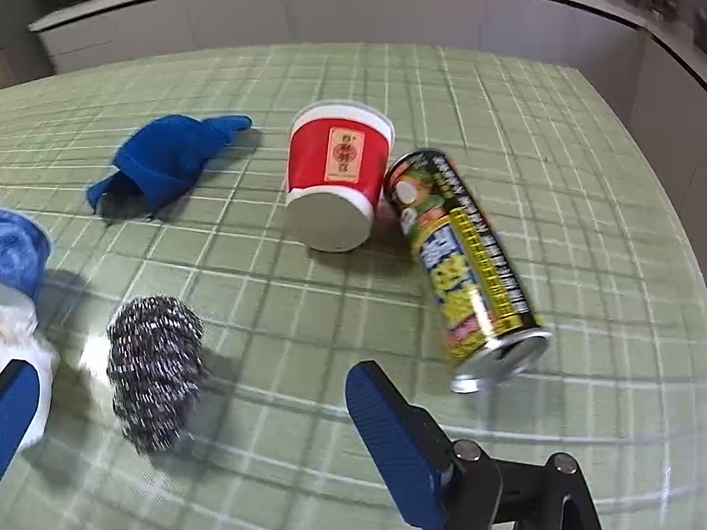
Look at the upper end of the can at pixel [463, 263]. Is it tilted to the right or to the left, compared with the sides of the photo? left
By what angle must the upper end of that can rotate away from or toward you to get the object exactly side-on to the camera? turn it 34 deg toward me
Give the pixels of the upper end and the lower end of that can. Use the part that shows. [407, 153] and [504, 379]
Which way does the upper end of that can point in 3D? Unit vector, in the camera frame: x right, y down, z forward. x=-0.21, y=-0.78, z=0.59
